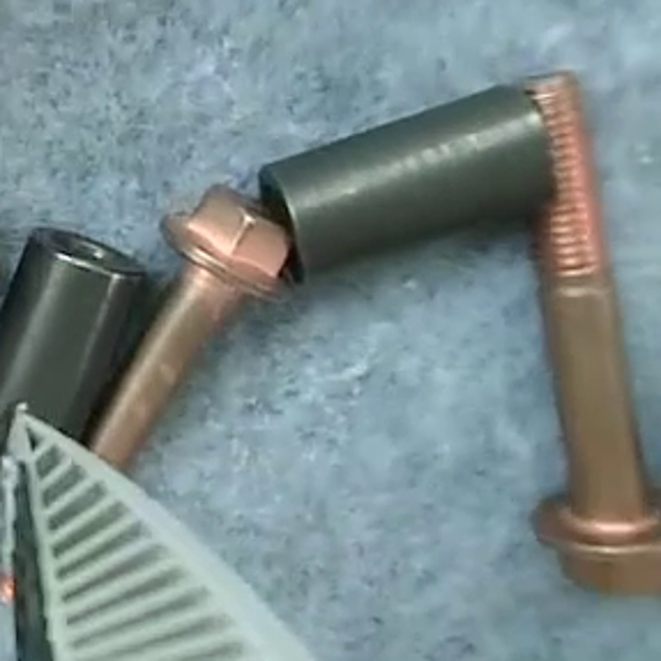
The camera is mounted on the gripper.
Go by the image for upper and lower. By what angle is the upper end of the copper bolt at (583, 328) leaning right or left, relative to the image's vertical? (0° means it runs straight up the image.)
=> Left by 4°
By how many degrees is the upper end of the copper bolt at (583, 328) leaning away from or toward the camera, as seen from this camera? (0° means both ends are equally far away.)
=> Toward the camera by 18°
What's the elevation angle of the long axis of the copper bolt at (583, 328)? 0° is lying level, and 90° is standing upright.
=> 3°
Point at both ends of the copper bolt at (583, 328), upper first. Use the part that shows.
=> (565, 73) and (600, 590)
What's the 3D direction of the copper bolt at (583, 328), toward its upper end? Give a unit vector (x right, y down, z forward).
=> [-0.10, -0.96, -0.28]
